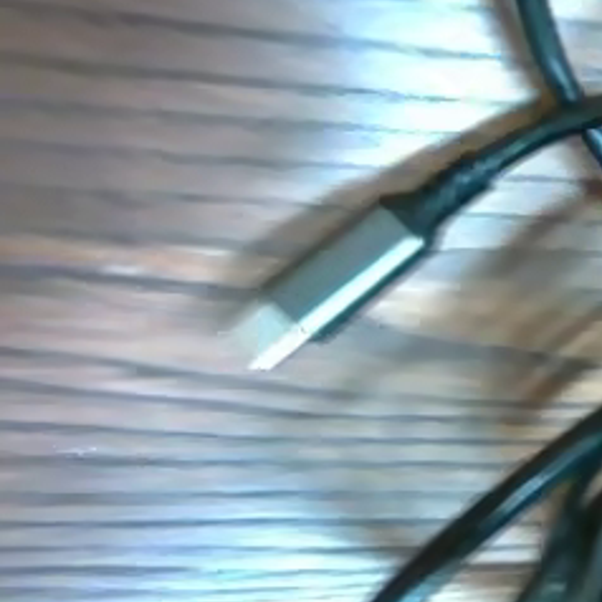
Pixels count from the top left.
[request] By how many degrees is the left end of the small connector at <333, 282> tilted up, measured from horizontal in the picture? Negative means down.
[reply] -37
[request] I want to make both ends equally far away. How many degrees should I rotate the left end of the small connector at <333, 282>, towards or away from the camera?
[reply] Turn it towards the camera by 13 deg
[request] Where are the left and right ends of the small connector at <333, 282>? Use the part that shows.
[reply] <237, 355> and <422, 216>
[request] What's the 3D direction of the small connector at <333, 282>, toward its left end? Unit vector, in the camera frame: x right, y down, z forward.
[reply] x=-0.73, y=0.63, z=0.26
